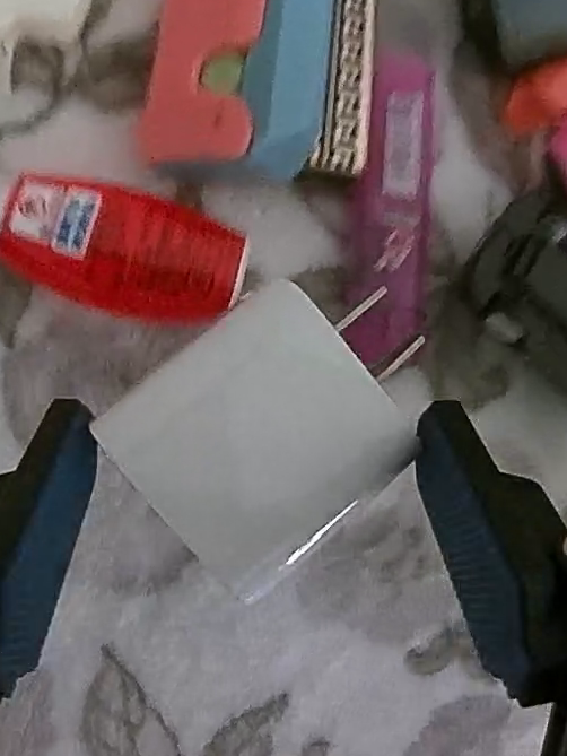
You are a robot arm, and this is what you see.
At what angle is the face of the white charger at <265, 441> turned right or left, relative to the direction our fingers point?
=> right by 5 degrees
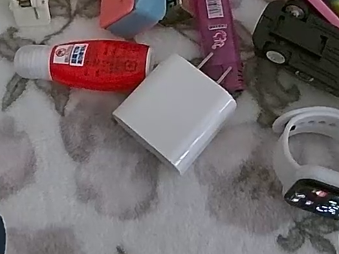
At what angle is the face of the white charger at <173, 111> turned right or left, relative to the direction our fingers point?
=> left by 7 degrees
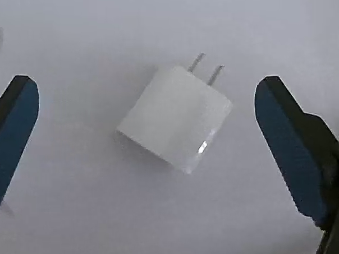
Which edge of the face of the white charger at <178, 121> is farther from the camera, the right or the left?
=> right
